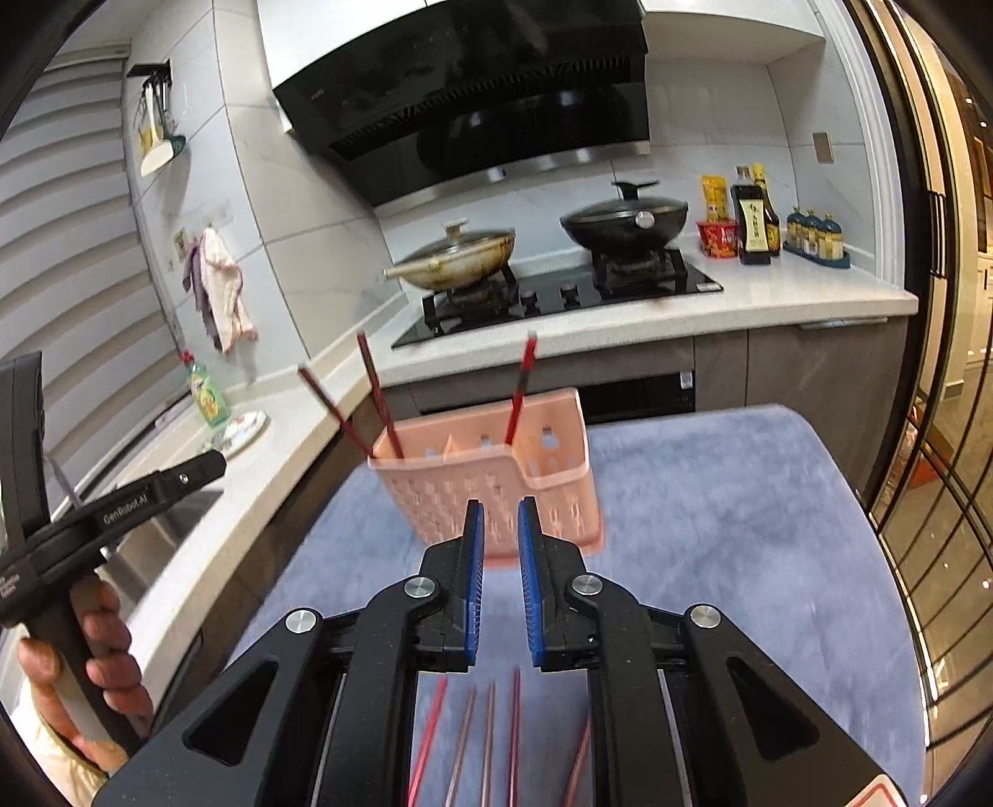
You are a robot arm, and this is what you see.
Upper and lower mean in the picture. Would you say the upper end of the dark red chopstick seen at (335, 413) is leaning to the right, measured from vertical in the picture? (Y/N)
N
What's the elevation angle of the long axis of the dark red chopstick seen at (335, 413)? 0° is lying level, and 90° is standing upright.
79°.
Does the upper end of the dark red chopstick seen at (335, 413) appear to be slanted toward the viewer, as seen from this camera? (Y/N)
Y
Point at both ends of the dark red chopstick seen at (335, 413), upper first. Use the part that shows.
(300, 365) and (373, 459)
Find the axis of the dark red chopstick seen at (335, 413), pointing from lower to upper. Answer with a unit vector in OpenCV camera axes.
x=-0.47, y=-0.77, z=-0.43
